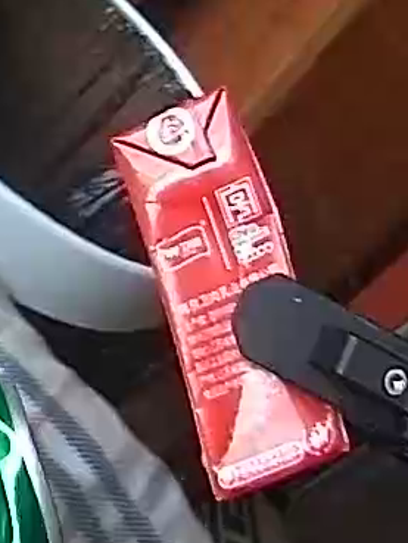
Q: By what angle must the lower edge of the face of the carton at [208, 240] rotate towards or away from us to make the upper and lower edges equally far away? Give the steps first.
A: Normal (right, down, forward): (0.06, -0.10, -0.99)
Result: turn it 7 degrees away from us
